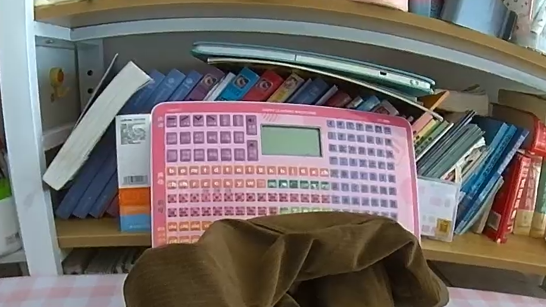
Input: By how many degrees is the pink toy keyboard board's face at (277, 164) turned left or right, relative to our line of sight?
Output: right by 12°
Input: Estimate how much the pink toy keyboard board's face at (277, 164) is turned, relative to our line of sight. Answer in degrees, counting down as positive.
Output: -16
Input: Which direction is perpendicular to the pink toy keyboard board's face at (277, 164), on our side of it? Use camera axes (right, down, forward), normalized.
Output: x=0.19, y=-0.30, z=-0.94
